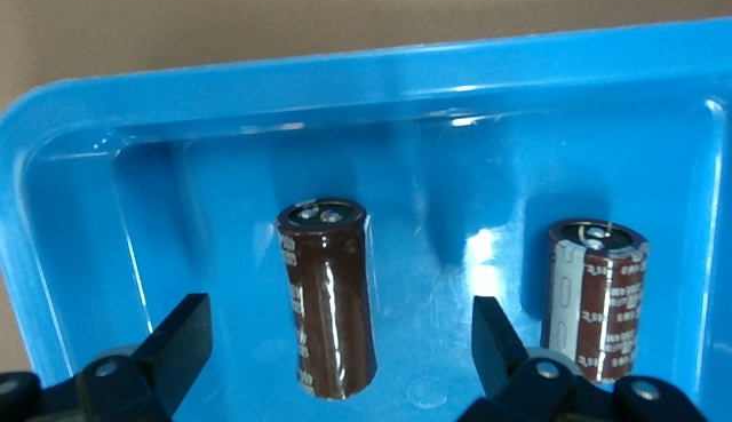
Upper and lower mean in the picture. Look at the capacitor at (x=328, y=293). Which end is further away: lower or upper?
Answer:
lower
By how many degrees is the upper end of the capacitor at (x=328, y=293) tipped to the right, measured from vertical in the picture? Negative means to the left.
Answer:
-5
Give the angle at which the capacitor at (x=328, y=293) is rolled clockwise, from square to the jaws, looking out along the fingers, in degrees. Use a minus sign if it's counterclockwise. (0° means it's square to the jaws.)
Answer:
-2
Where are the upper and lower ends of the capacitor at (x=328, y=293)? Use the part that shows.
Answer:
(x=320, y=199) and (x=338, y=399)
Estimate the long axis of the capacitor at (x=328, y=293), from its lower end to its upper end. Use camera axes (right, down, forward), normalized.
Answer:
[-0.06, -0.94, -0.35]
